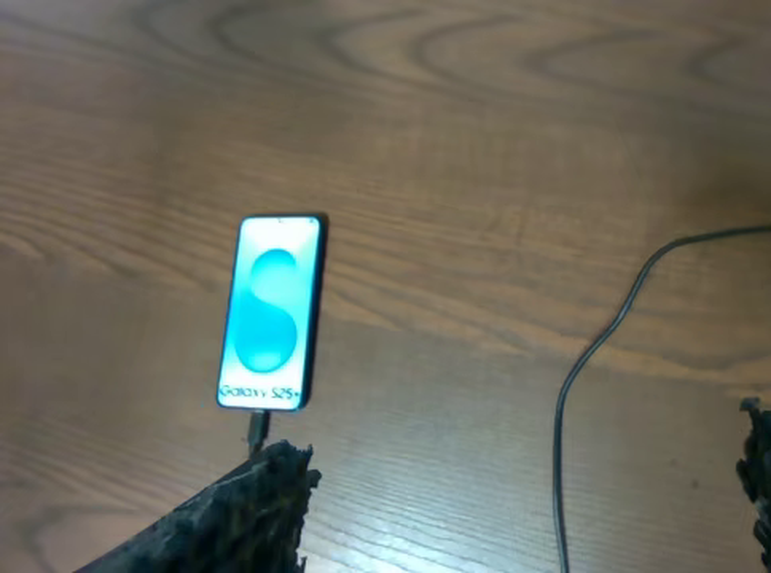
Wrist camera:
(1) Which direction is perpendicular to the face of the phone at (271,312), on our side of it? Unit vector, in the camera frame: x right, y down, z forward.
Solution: (-0.36, -0.19, -0.91)
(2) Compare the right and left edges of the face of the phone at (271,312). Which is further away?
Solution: left
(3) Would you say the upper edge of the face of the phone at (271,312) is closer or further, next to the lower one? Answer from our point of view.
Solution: further
